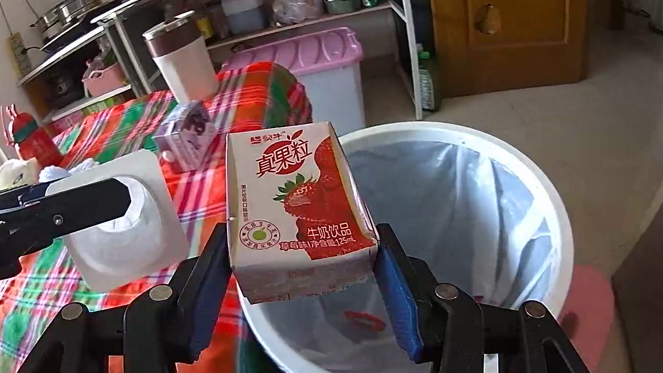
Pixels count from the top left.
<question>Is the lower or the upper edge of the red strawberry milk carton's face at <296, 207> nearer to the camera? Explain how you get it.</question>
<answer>Normal (right, down, forward): (0.04, -0.62, -0.78)
Result: lower</answer>
